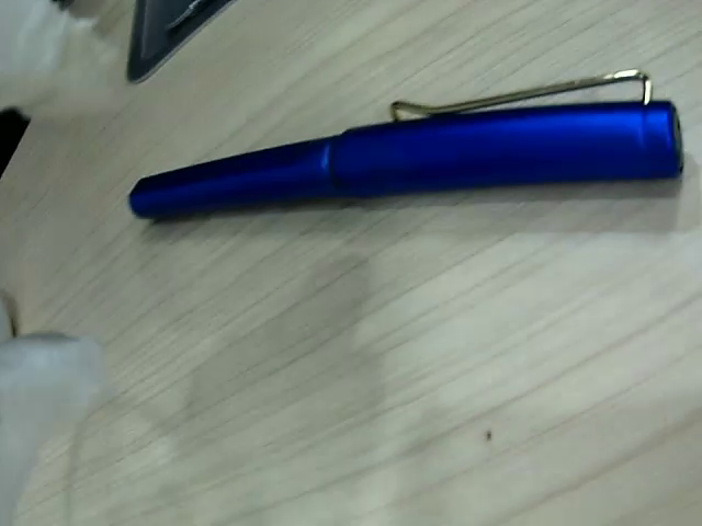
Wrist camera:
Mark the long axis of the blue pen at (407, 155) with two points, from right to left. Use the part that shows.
(679, 124) and (130, 207)

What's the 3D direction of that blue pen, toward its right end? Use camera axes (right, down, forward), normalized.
(0.82, -0.05, -0.57)

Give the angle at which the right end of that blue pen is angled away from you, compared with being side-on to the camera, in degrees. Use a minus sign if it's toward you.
-36

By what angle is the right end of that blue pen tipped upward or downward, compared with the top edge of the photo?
upward by 9 degrees

